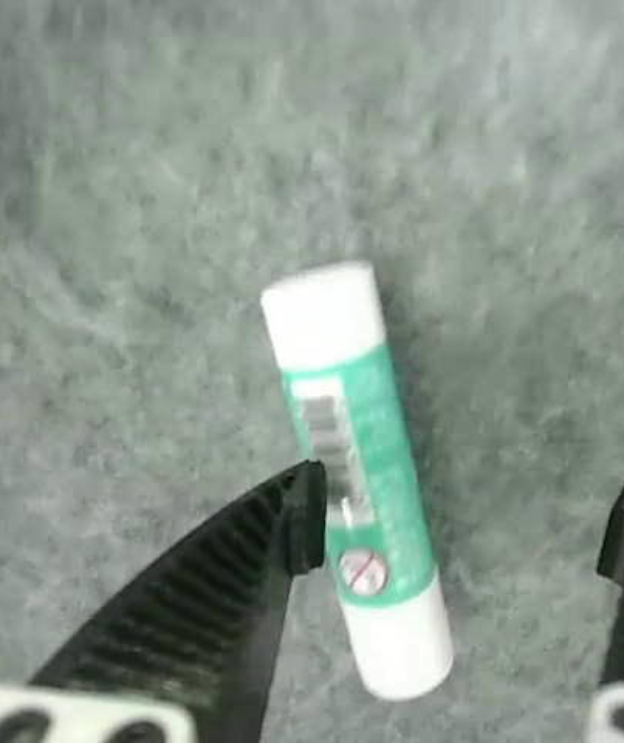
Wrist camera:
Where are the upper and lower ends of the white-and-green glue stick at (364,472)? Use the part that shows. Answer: (312,269) and (419,695)
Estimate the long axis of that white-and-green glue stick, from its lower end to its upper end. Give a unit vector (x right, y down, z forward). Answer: x=-0.24, y=-0.90, z=-0.37
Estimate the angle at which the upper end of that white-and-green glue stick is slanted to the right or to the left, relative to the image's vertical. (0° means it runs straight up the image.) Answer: 14 degrees left
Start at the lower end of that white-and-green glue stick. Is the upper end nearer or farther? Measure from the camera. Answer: nearer
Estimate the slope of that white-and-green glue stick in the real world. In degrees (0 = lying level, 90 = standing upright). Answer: 9 degrees
